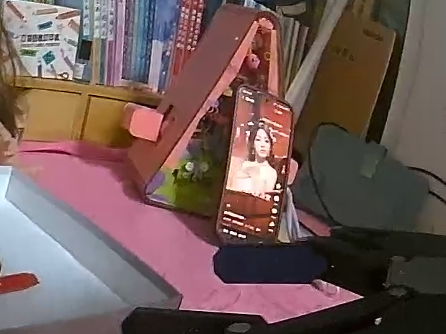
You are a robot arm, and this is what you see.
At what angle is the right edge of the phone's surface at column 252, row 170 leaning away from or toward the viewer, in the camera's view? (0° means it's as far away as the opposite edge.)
31° away

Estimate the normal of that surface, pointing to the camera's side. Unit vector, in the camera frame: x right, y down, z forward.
x=0.46, y=-0.11, z=-0.88

